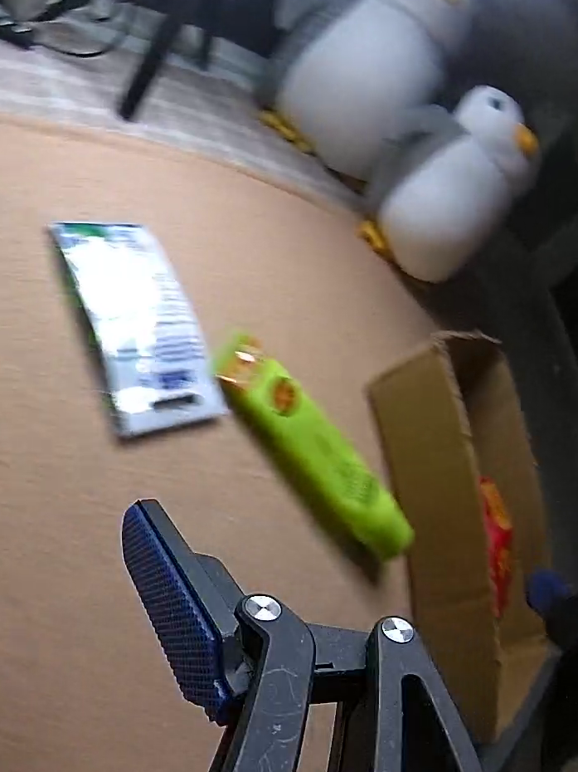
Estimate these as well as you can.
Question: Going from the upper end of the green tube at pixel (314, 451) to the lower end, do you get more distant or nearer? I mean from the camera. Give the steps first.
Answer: Ends: lower (397, 558); upper (221, 349)
Axis, upper to lower (right, down, forward): (0.69, 0.70, 0.17)
Result: More distant

